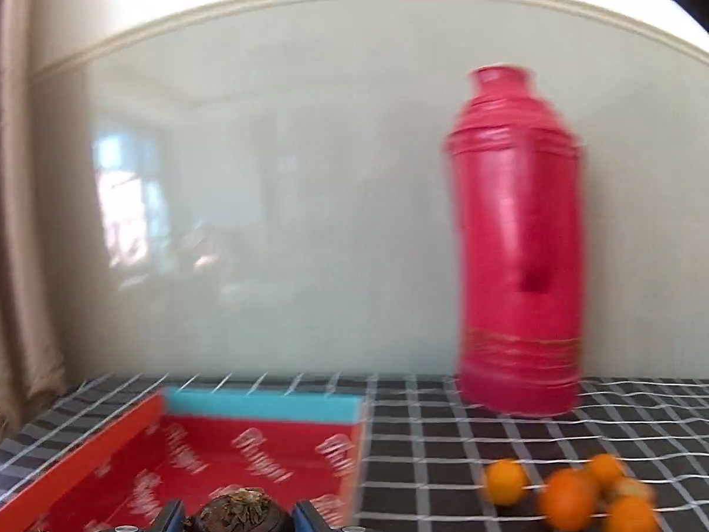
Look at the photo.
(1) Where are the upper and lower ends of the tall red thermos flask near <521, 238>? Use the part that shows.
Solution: <497, 65> and <513, 413>
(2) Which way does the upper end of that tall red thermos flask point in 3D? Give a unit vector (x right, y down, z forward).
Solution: (-0.07, -0.99, -0.09)
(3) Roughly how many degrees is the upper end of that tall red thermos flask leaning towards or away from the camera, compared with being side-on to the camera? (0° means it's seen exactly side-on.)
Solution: towards the camera by 2 degrees
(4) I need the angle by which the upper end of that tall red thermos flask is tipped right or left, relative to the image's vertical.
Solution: left by 3 degrees
